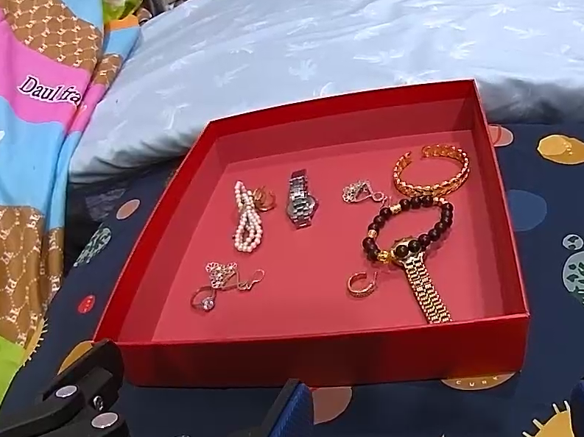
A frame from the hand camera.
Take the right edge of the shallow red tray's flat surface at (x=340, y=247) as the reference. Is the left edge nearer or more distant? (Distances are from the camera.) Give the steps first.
Normal (right, down, forward): (-0.31, -0.73, -0.61)
Result: more distant
